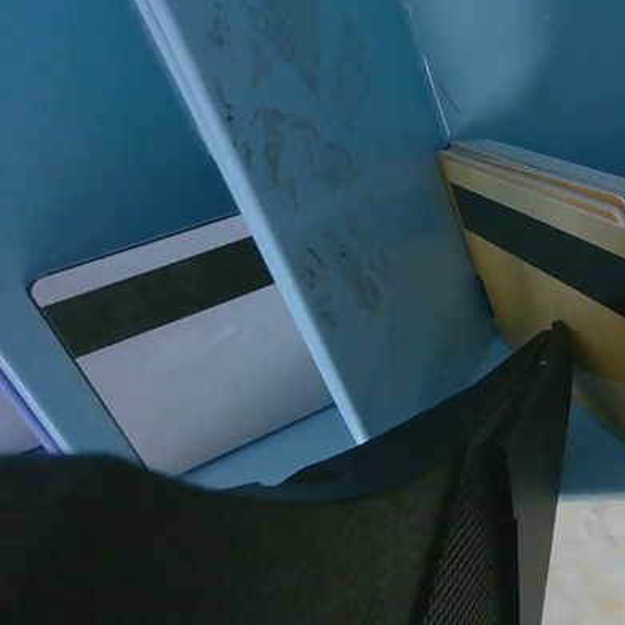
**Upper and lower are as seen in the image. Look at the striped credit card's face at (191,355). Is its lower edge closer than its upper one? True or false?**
False.

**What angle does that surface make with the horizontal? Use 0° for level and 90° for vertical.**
46 degrees.

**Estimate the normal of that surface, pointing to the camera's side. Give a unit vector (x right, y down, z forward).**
[0.13, 0.24, -0.96]

